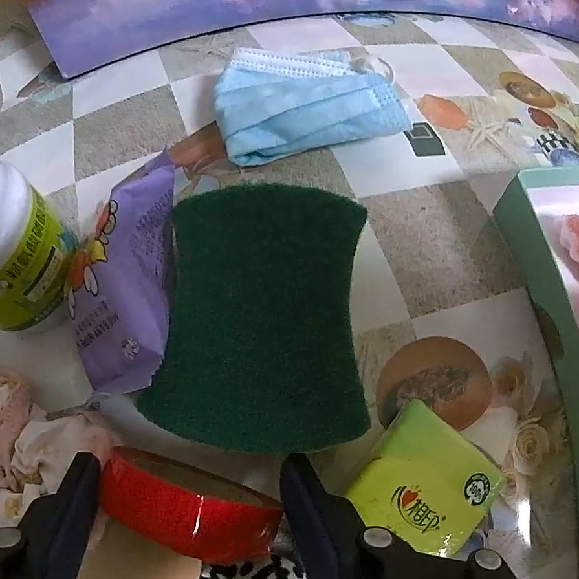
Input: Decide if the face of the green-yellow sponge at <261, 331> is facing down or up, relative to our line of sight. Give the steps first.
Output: Normal (right, down, forward): (0.02, -0.40, -0.92)
Result: up
